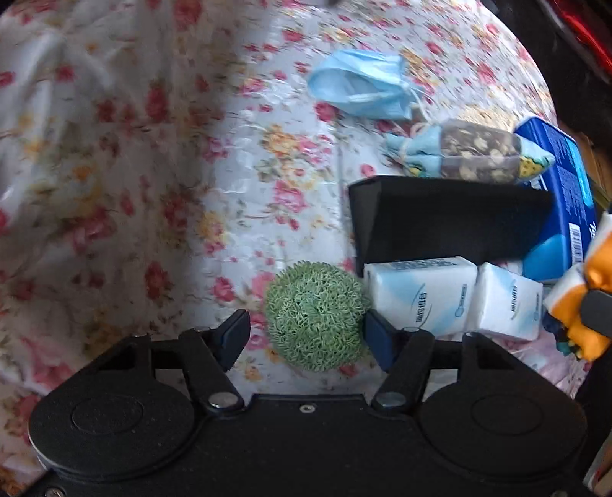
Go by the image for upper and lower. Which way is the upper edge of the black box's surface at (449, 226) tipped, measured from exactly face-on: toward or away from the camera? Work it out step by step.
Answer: Normal (right, down, forward): x=0.12, y=0.66, z=-0.75
Result: toward the camera
